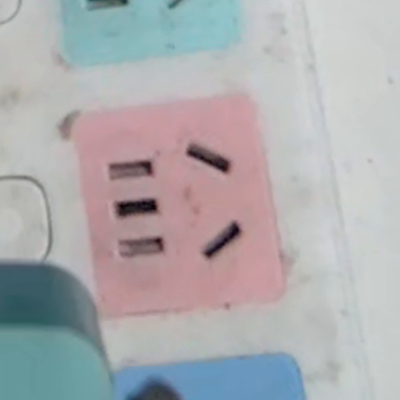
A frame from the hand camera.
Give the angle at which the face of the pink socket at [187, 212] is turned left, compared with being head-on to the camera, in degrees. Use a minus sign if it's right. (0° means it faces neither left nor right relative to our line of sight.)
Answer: -2
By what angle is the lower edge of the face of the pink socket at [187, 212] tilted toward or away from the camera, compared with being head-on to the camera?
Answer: 8° away
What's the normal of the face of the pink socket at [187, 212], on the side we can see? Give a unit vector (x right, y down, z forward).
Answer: [0.04, 0.12, -0.99]
